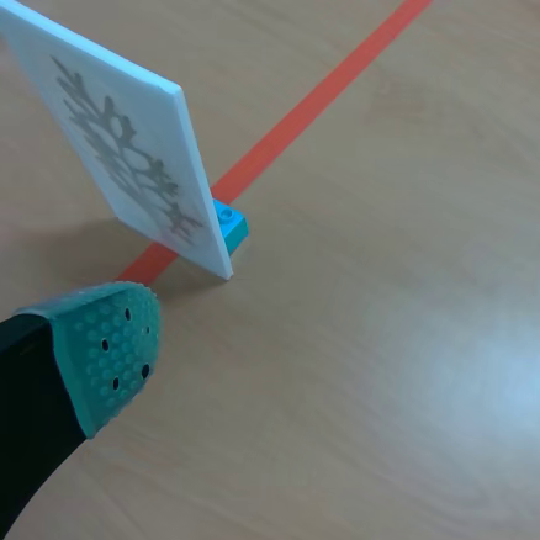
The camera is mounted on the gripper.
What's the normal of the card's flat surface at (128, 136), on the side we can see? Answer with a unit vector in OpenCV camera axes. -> (-0.57, 0.74, -0.37)
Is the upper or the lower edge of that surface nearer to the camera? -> upper
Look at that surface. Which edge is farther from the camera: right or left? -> left
